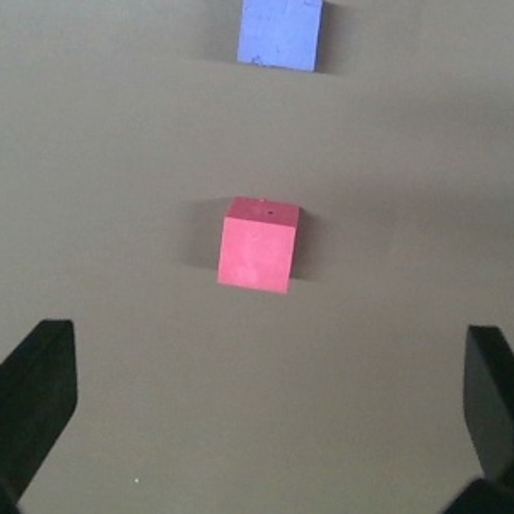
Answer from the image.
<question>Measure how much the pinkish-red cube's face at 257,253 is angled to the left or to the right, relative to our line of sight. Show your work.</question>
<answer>Normal (right, down, forward): [-0.10, 0.34, -0.94]
Result: Left by 6°.</answer>
